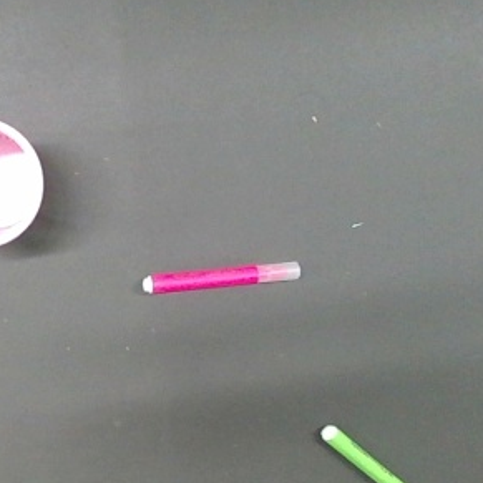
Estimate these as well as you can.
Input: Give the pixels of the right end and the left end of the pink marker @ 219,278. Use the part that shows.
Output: 299,270 and 143,285
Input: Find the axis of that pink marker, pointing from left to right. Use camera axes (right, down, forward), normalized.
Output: x=0.96, y=-0.08, z=0.27
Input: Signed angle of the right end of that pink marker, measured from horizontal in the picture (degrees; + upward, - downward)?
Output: 6
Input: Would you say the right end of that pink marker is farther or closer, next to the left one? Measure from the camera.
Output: farther
